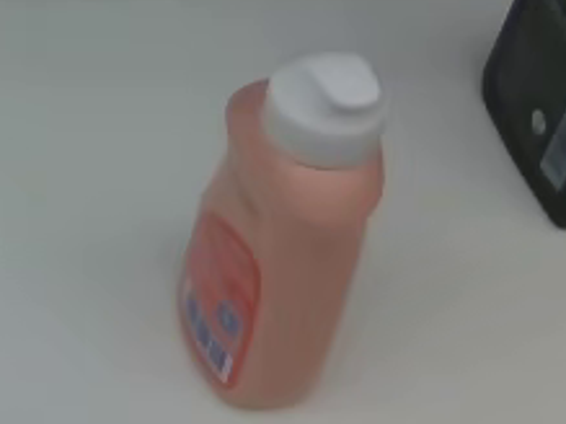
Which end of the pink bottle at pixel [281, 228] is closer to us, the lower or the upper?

The upper end

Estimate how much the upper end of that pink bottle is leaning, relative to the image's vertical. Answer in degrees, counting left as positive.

-13

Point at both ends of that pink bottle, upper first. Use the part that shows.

[324, 49] and [239, 406]

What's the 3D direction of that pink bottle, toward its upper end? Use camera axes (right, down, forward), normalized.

(0.17, -0.73, -0.67)

